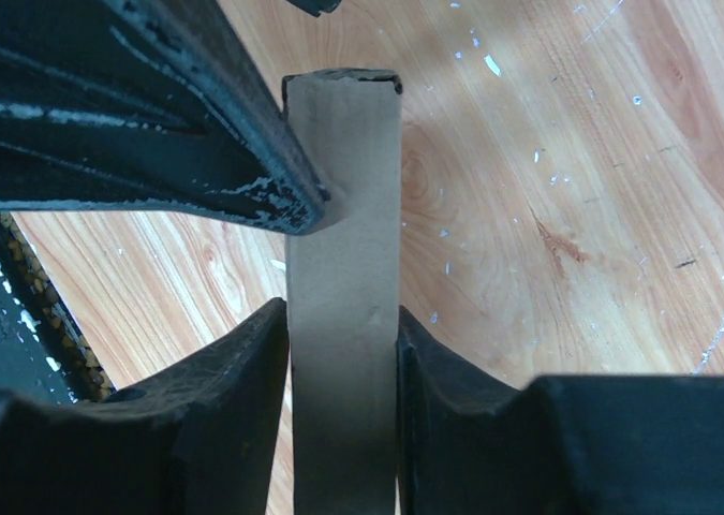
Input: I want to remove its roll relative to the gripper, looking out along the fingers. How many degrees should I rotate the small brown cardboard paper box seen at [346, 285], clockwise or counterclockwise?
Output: Turn it CCW by 4 degrees
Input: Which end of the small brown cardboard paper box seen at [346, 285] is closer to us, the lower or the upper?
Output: Upper
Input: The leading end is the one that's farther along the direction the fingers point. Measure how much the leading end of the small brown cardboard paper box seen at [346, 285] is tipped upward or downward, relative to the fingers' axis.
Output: Up by 46 degrees
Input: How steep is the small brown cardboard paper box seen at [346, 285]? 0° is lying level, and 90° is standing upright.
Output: 2 degrees
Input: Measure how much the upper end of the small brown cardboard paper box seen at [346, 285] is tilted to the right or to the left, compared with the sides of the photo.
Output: Right by 2 degrees
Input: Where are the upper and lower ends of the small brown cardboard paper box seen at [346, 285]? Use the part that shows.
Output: [356, 68] and [337, 514]
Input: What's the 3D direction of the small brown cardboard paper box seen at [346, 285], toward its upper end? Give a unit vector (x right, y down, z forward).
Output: x=0.05, y=-0.99, z=-0.12
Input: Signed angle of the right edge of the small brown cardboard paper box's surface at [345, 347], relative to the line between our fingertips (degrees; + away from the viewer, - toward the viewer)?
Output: 2
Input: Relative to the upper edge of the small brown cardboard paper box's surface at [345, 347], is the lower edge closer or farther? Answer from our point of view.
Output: Farther
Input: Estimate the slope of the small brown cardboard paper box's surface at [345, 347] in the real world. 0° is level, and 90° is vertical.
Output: 8 degrees
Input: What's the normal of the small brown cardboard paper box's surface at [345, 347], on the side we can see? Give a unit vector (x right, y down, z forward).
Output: x=0.03, y=0.11, z=-0.99
